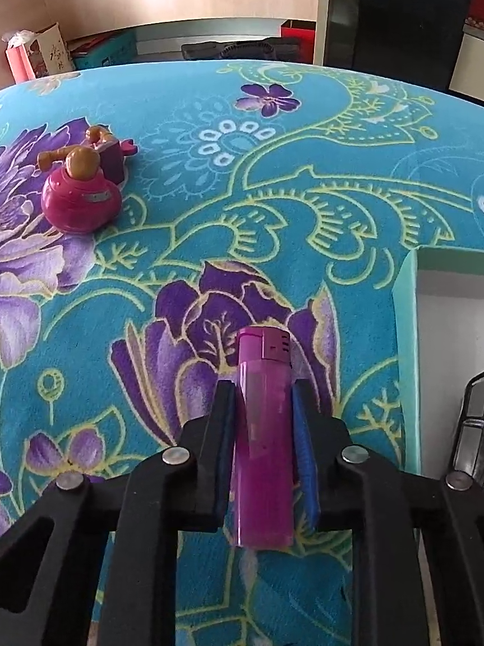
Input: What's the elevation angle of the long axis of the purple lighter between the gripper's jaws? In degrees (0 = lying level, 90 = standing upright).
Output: 1°
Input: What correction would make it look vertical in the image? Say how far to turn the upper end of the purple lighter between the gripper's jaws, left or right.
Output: Turn it left by 2°
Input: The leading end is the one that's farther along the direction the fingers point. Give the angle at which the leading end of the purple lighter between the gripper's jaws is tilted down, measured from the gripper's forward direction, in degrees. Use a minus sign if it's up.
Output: -48
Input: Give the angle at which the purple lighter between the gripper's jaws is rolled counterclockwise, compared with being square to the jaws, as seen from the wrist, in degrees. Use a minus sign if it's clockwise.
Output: -2
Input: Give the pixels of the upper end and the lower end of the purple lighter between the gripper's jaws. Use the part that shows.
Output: [265, 326] and [259, 548]
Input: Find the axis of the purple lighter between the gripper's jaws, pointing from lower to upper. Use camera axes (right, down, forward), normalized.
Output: x=0.05, y=-0.91, z=0.40
